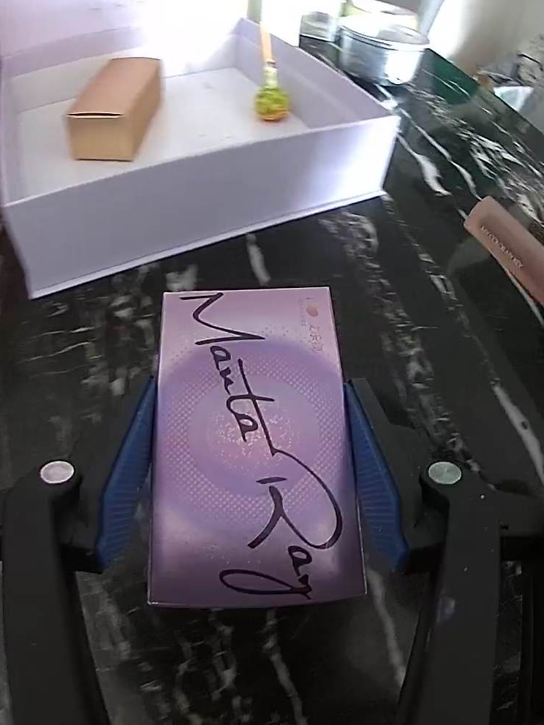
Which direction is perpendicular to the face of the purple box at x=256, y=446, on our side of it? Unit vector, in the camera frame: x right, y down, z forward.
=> x=0.08, y=-0.44, z=-0.90
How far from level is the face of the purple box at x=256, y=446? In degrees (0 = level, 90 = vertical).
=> 5°
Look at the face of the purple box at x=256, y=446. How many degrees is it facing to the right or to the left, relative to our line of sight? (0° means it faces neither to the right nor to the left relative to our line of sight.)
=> 3° to the right
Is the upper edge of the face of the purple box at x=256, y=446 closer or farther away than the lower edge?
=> farther away
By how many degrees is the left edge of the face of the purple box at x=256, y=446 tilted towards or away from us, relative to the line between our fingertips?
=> 1° towards us
